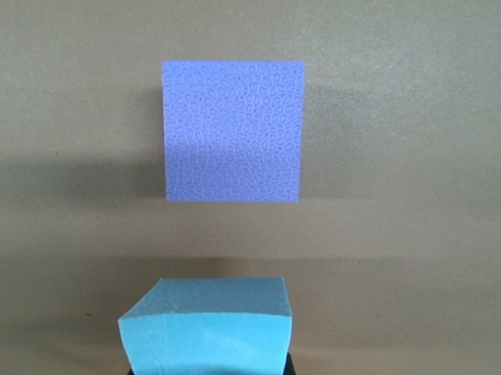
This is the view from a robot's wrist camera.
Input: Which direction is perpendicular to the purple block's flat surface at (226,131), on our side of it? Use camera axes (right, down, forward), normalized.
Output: [-0.02, 0.18, -0.98]
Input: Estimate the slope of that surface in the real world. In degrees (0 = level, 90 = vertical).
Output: 3°.
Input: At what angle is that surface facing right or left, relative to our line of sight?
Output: Left by 5°.
